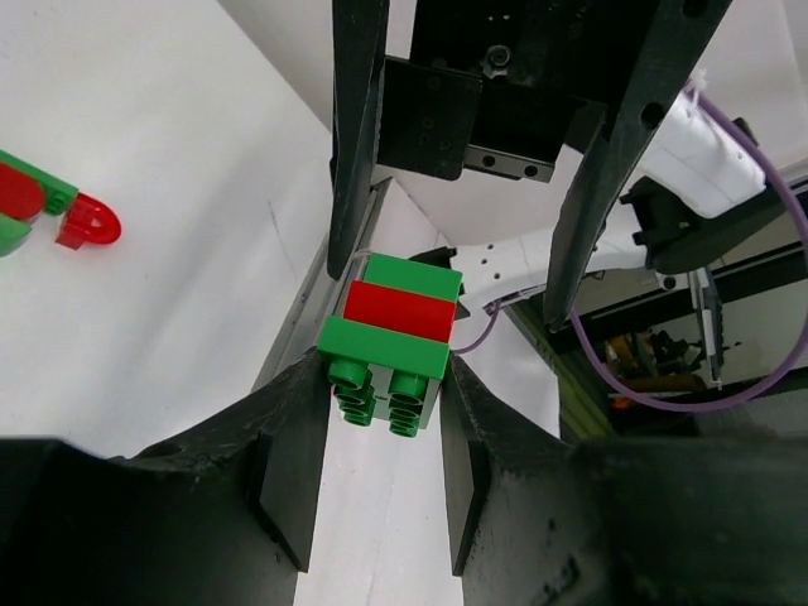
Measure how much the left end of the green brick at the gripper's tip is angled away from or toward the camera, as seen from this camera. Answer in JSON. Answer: {"direction": "away", "degrees": 4}
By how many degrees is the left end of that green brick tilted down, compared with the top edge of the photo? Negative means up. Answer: -12
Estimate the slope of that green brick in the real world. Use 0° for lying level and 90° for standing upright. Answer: 46°
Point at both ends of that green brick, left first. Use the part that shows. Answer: x=365, y=267 and x=460, y=287
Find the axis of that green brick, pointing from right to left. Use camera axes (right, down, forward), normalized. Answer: [-0.97, -0.21, 0.08]
